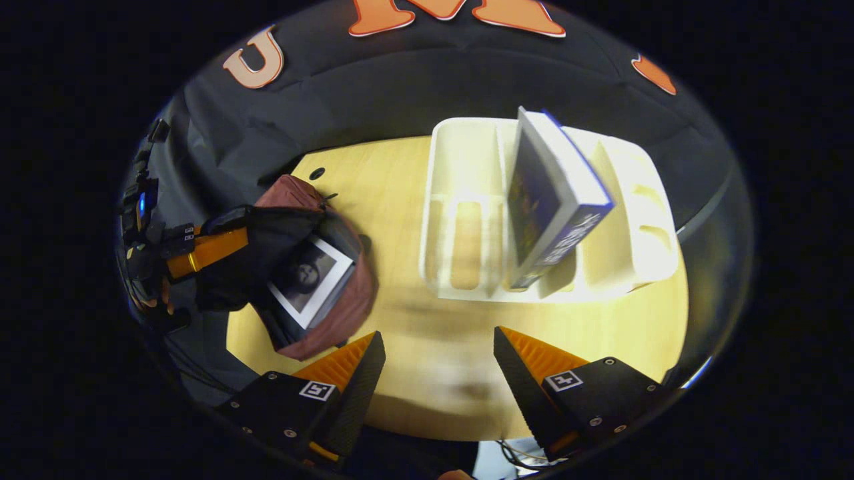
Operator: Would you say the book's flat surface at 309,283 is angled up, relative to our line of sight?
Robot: Yes.
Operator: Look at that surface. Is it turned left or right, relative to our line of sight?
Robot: Left.
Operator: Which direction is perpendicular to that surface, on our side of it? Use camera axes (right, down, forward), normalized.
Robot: x=-0.16, y=-0.33, z=-0.93
